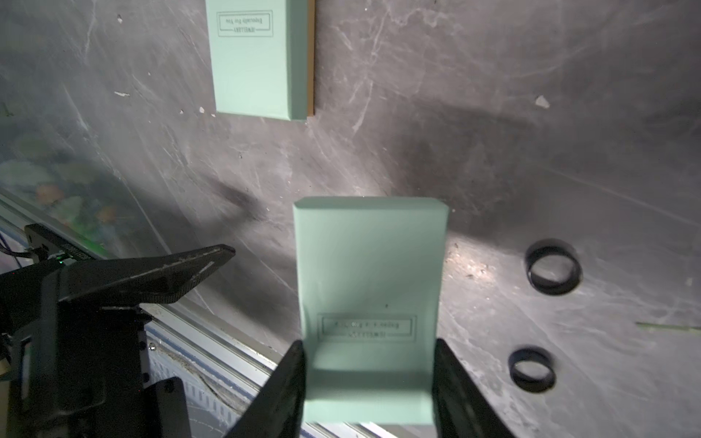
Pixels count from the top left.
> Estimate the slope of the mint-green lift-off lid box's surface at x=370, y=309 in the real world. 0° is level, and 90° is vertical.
22°
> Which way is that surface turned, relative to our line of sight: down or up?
down
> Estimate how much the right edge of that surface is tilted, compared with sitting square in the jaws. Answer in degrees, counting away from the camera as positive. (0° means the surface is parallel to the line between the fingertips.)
-1
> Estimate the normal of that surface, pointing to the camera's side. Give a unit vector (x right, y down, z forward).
x=-0.06, y=0.14, z=-0.99
